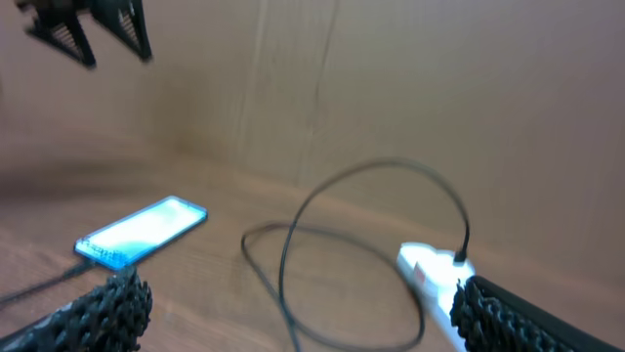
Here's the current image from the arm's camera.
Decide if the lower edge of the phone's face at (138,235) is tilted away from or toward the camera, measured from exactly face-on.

toward

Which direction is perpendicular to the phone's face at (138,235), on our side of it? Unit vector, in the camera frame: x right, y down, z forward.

(0.20, -0.91, -0.37)

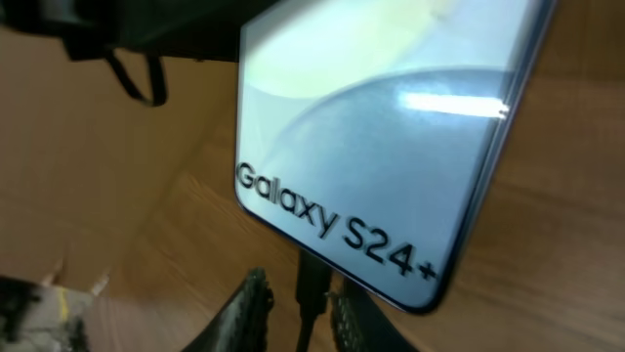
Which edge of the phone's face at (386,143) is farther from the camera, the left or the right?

left

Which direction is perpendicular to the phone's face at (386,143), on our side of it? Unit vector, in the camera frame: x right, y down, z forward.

(-0.57, 0.14, -0.81)

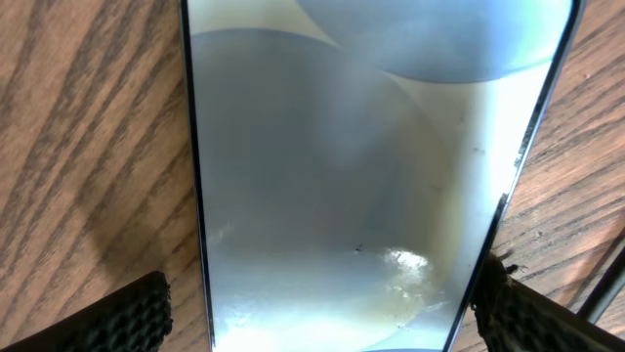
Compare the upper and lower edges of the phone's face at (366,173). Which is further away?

lower

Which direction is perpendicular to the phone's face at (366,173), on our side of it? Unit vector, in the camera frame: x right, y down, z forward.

(-0.06, 0.41, -0.91)

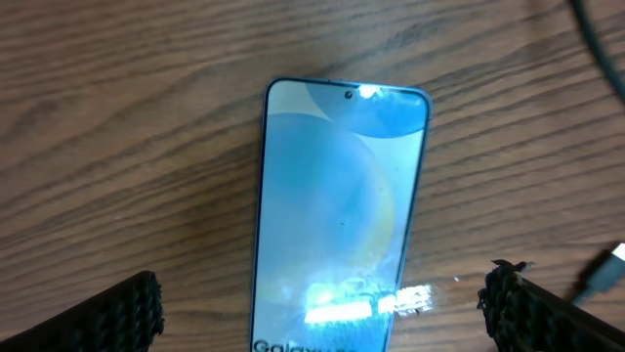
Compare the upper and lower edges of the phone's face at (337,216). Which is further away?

lower

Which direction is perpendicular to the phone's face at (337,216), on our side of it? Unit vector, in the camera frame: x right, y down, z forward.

(-0.04, 0.24, -0.97)

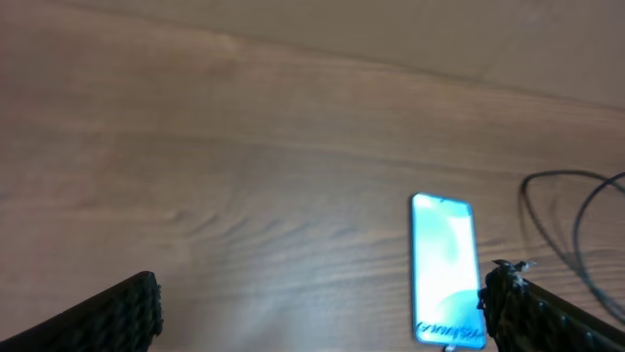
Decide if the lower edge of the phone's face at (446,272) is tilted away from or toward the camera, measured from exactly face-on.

toward

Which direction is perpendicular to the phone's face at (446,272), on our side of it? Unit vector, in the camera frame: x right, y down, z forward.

(0.20, -0.43, -0.88)

